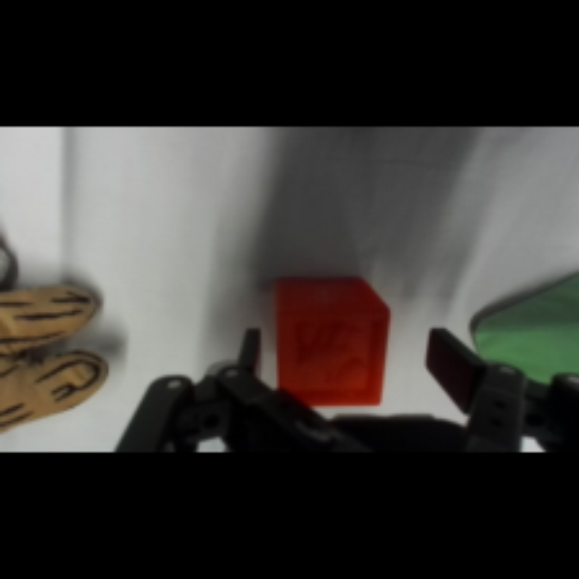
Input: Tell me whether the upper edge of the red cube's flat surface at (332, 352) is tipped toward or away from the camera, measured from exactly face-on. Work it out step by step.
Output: Normal (right, down, forward): x=-0.01, y=0.33, z=-0.94
Result: toward the camera
